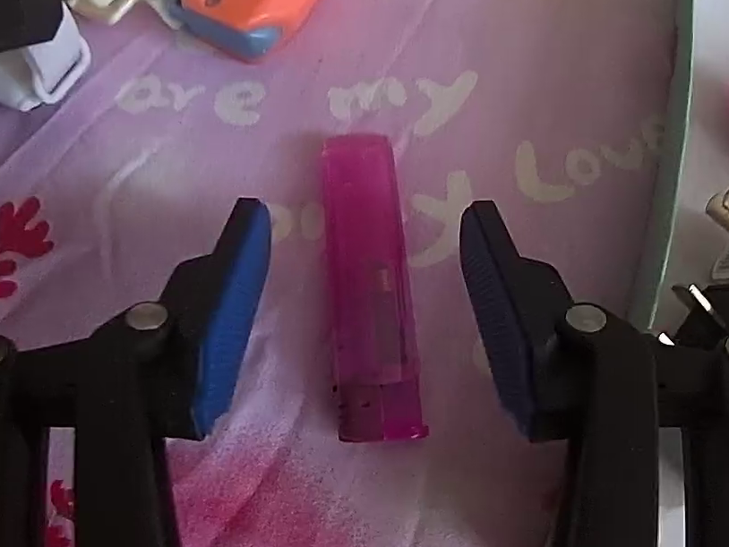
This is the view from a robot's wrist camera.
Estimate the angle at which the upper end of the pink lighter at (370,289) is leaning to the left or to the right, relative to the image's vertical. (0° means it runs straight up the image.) 5 deg left
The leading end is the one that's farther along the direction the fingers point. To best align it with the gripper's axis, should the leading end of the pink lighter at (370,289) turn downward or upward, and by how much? turn it 39 deg down
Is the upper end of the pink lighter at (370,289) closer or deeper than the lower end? deeper
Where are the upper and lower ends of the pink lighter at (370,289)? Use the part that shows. (357,134) and (382,442)
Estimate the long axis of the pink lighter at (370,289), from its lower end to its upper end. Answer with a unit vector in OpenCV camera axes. x=-0.08, y=-0.97, z=0.25
